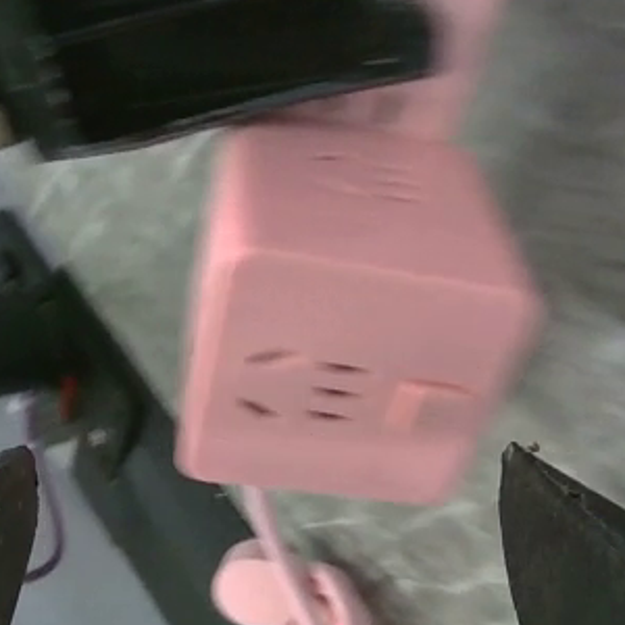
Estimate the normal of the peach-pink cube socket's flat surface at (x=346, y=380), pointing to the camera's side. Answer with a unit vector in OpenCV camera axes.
x=0.04, y=0.55, z=-0.84

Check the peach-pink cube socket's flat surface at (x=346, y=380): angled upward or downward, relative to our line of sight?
downward

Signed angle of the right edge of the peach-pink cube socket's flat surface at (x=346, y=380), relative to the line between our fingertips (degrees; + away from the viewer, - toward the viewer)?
2

